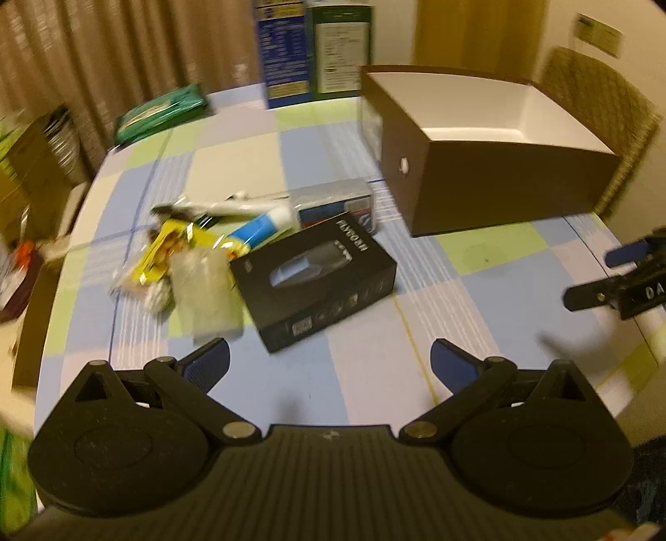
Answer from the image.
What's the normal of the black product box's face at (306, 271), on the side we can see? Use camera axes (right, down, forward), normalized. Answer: [0.00, -0.60, -0.80]
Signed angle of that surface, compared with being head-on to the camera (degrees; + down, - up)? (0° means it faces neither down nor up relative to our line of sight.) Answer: -36
